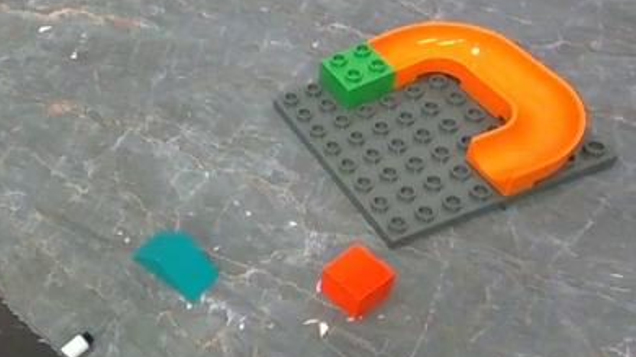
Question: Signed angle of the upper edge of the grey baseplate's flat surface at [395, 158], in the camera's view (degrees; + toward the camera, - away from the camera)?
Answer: -37

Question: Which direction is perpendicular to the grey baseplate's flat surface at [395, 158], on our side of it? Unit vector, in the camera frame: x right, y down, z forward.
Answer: (0.04, -0.58, -0.82)

